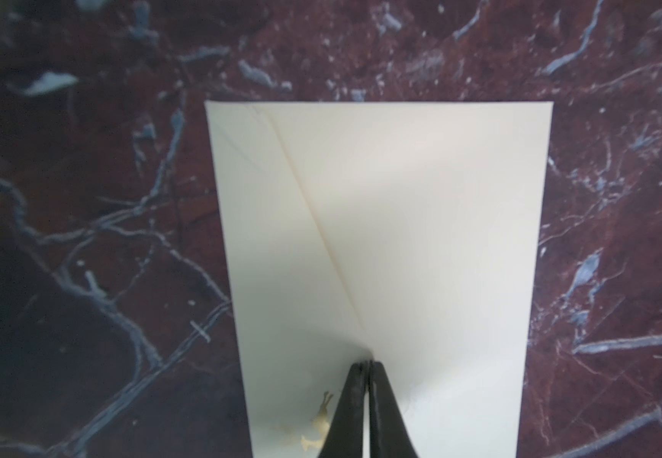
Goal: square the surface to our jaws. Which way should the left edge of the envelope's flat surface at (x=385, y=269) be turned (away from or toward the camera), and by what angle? Turn it away from the camera by 6 degrees
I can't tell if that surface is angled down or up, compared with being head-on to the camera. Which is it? Down
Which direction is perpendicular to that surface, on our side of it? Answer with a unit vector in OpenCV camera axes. [-0.02, 0.20, -0.98]
